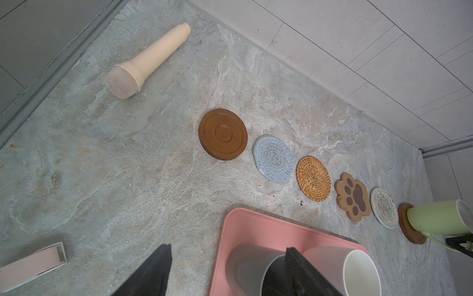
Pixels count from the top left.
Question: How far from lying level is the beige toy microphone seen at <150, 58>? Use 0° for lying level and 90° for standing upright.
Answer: 5°

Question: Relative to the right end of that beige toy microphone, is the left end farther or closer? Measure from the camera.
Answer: closer

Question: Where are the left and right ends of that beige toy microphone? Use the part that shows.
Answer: <112, 92> and <188, 25>

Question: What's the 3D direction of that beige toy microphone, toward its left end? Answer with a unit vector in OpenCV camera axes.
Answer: [-0.33, 0.76, -0.56]

